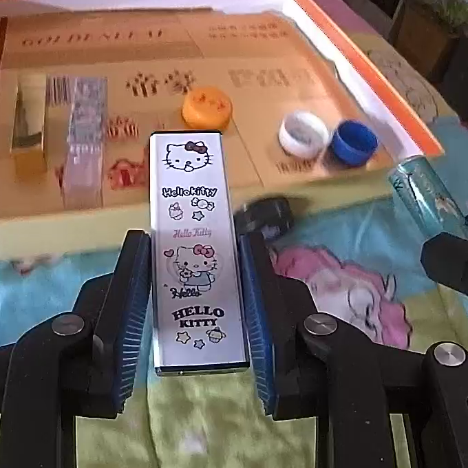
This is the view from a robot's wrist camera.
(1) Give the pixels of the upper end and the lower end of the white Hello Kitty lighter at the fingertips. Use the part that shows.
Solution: <187, 131> and <200, 373>
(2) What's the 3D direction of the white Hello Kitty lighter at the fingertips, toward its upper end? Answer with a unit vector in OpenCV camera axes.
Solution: [-0.10, -0.92, 0.38]
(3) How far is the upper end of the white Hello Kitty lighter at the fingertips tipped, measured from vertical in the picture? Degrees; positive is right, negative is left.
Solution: -3
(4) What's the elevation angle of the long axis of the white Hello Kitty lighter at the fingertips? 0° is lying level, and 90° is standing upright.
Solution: 9°.
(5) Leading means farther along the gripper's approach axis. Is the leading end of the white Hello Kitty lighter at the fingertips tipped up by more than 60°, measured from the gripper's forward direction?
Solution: No.
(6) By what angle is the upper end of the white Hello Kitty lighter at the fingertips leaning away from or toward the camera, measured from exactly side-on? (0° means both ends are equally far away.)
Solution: 22° away.
